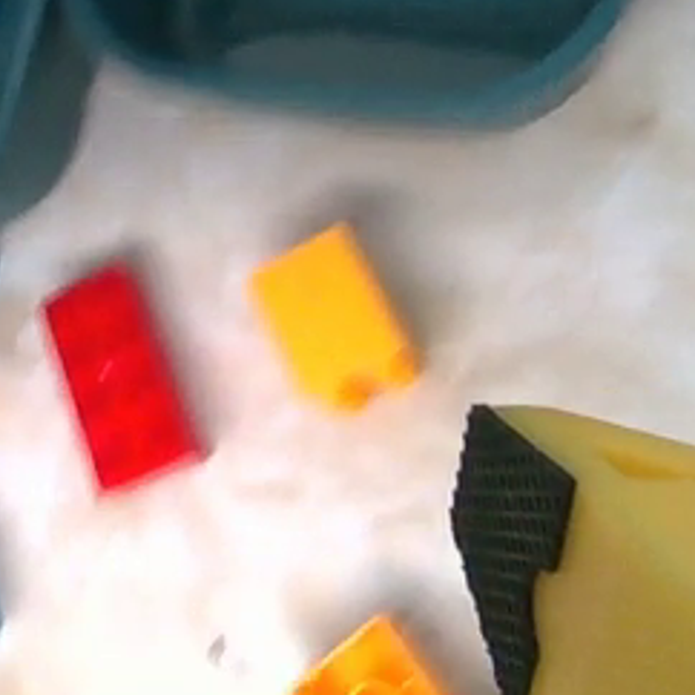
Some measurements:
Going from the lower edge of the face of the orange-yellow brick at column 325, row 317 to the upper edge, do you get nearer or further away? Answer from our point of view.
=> Further away.
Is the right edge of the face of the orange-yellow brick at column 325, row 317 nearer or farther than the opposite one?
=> Nearer.
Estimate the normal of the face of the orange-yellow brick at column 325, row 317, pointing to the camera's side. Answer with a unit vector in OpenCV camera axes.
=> (-0.24, -0.12, -0.96)
